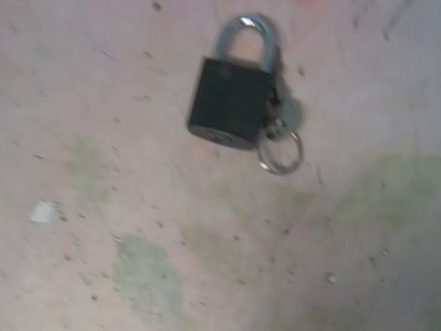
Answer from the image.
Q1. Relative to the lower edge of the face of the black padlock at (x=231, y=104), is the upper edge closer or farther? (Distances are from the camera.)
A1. Farther

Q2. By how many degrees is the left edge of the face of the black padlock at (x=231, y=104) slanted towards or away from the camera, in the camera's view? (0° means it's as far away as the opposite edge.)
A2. 10° away

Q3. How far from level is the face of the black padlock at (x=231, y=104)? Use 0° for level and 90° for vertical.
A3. 1°

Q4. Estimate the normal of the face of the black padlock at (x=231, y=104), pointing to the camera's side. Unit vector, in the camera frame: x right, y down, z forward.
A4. [-0.18, -0.33, -0.93]

